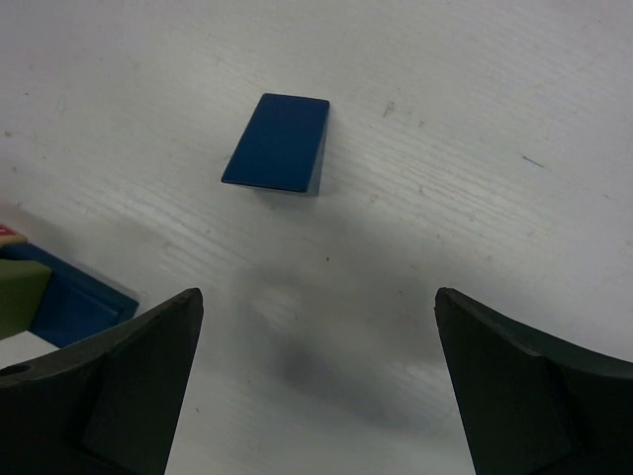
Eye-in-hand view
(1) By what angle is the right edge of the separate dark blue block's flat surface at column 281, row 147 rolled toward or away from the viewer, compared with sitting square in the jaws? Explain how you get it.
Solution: Normal (right, down, forward): (-0.02, -0.61, -0.79)
Line between the fingertips: (1.00, 0.00, -0.02)
Result: 0 degrees
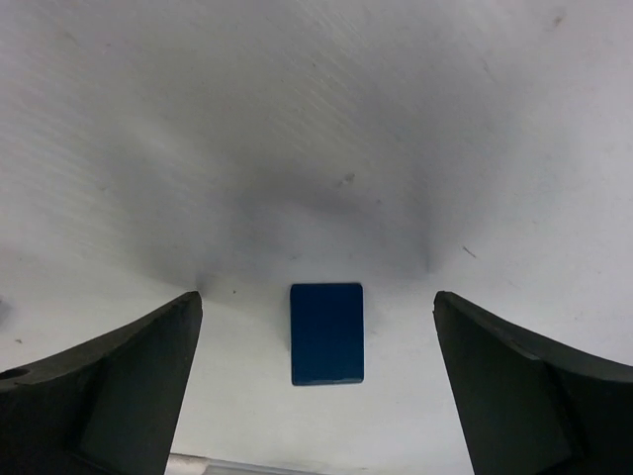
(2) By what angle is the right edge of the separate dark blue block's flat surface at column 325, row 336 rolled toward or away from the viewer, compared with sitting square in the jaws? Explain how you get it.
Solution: Normal (right, down, forward): (0.06, 0.03, -1.00)
Line between the fingertips: (1.00, 0.00, -0.02)
Result: 5 degrees away from the viewer
